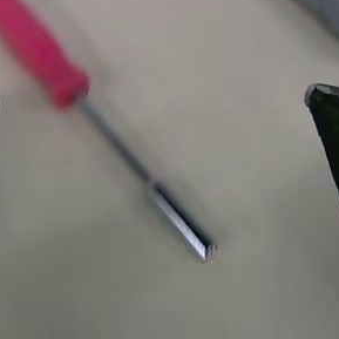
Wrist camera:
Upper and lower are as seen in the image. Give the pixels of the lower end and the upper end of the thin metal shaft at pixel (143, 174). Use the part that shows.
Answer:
(211, 256) and (80, 98)
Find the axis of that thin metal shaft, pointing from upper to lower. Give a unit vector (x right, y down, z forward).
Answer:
(0.62, 0.70, -0.34)
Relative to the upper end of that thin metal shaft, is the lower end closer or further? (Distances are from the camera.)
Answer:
Closer
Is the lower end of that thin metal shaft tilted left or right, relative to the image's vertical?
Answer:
Right
